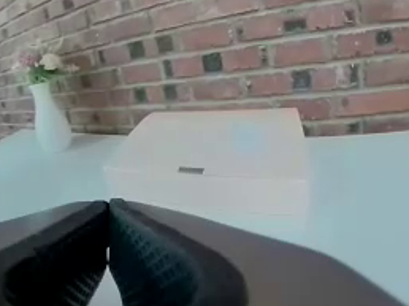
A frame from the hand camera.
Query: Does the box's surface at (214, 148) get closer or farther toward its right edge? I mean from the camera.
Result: Closer
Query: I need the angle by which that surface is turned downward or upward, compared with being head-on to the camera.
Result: 59° up
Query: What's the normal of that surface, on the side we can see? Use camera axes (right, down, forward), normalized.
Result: [-0.10, -0.85, -0.52]
